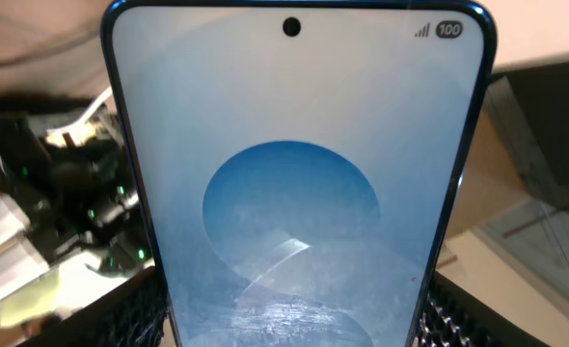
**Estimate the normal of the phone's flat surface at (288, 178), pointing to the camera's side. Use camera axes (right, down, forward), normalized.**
x=-0.08, y=0.40, z=-0.91

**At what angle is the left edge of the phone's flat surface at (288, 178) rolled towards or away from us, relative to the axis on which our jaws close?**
3 deg away

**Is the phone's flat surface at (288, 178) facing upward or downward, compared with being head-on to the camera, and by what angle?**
25 deg down

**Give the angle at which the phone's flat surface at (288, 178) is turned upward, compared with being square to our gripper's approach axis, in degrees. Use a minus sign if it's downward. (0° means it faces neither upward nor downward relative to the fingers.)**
2

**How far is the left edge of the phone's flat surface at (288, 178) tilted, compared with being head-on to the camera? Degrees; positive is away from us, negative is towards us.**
4

